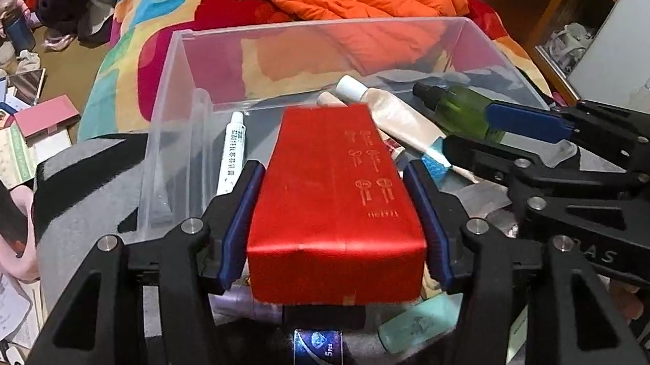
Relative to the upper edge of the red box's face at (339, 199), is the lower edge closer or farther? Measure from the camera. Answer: Closer.
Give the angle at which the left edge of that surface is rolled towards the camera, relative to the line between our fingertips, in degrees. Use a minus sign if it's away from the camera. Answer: -1
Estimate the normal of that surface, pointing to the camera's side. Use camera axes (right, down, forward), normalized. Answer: [-0.03, -0.83, -0.55]
